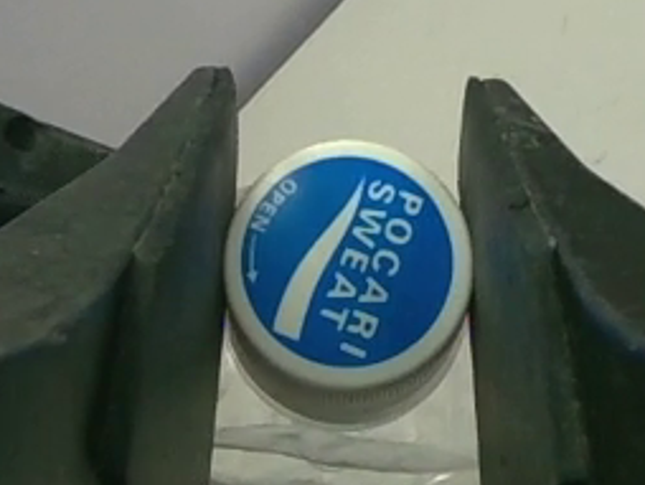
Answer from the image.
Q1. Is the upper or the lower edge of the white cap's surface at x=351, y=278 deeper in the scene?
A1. The upper edge.

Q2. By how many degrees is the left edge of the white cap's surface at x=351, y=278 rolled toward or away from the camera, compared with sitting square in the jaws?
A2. 0 degrees.

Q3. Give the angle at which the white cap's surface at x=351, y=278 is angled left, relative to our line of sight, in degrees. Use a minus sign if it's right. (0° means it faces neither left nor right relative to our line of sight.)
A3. 0

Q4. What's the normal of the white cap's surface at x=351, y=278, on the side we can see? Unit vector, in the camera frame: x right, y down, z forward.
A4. x=-0.03, y=-0.24, z=-0.97

